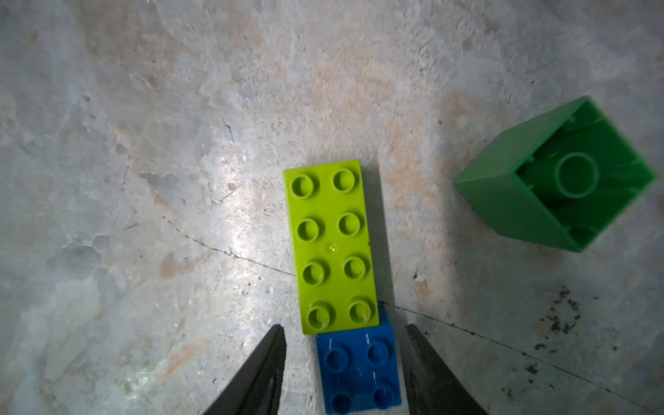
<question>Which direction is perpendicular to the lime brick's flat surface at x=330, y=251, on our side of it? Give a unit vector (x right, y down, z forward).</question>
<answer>x=-0.03, y=0.00, z=-1.00</answer>
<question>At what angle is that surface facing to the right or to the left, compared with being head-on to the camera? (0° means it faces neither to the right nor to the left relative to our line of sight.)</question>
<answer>left by 2 deg</answer>
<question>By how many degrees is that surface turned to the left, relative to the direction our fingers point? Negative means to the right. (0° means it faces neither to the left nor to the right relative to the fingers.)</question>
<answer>0</answer>
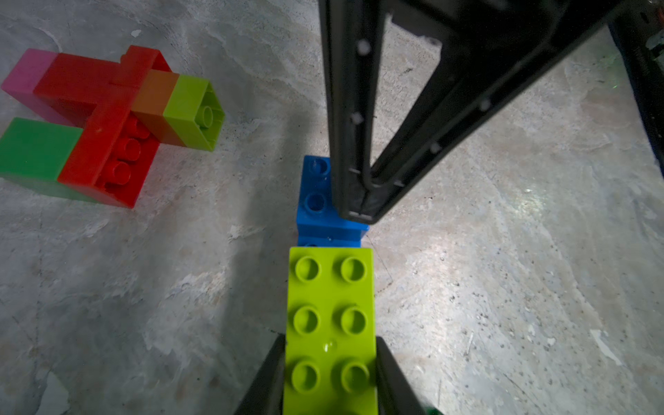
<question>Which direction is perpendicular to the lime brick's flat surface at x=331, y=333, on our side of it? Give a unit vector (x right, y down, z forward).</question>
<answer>x=0.04, y=-0.29, z=-0.96</answer>
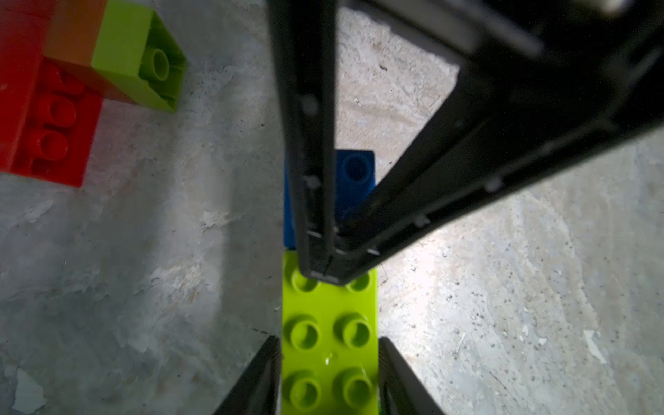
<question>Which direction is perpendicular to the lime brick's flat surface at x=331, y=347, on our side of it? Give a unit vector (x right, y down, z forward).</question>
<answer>x=0.07, y=-0.18, z=-0.98</answer>
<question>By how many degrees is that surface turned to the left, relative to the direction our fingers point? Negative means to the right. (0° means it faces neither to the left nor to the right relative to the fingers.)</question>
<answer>-4</answer>
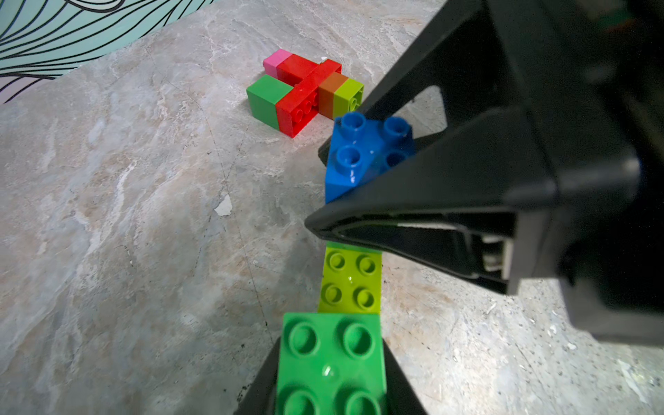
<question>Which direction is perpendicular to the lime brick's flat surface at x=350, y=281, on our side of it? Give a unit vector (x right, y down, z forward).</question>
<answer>x=-0.08, y=-0.45, z=-0.89</answer>
